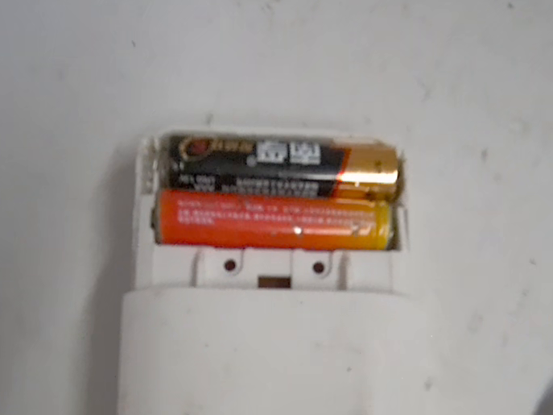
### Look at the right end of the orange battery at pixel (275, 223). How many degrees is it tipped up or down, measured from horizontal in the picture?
3° down

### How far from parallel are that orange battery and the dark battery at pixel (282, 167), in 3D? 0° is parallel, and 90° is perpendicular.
2°

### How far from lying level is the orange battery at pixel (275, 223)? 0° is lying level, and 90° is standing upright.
8°

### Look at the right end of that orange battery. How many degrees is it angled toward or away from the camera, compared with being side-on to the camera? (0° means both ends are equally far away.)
1° toward the camera

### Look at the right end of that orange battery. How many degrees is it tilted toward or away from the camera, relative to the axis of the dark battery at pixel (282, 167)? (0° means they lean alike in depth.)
2° away from the camera

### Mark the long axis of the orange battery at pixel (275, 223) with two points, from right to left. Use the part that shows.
(393, 230) and (158, 216)

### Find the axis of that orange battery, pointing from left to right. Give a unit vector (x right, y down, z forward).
[1.00, 0.06, -0.01]

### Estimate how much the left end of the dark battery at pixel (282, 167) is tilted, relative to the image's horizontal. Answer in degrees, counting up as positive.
2

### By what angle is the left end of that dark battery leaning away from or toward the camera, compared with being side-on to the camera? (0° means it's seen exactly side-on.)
2° away from the camera

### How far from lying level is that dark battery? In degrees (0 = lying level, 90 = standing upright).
7°

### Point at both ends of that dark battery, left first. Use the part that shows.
(163, 163) and (401, 172)

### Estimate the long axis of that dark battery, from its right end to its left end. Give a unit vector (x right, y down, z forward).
[-1.00, -0.04, 0.04]

